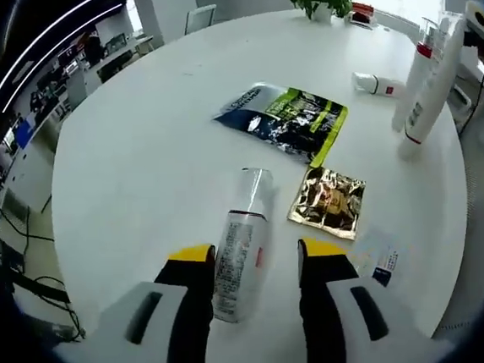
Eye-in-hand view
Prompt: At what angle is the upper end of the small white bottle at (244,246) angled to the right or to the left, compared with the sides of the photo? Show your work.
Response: Ends: upper (258,168); lower (230,322)
Result: 11 deg right

